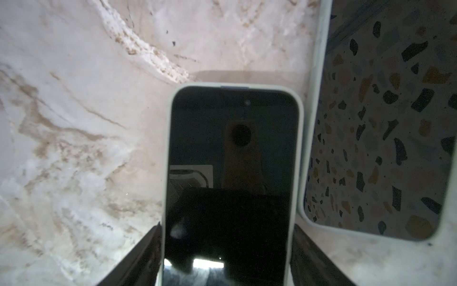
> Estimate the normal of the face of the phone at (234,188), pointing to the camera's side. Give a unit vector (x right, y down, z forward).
(-0.05, 0.03, -1.00)
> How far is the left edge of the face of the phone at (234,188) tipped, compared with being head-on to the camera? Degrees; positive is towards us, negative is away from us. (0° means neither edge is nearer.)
-1
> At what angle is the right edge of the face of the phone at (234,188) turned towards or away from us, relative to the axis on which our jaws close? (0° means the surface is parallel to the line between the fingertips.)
5 degrees towards us.
